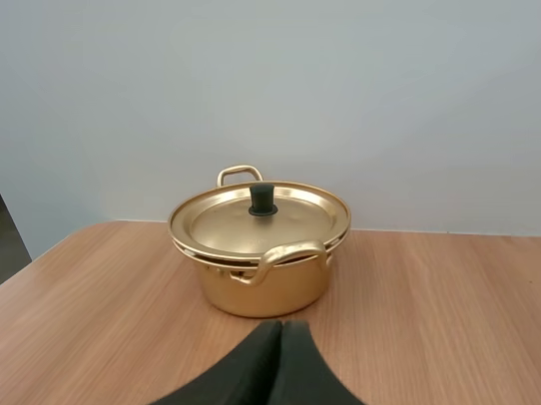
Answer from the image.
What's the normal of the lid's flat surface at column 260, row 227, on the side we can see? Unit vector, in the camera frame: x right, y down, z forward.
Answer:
[-0.03, -0.93, -0.38]
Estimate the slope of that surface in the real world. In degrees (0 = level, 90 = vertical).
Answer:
2 deg.
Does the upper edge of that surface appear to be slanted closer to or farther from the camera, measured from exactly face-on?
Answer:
Farther from the camera.
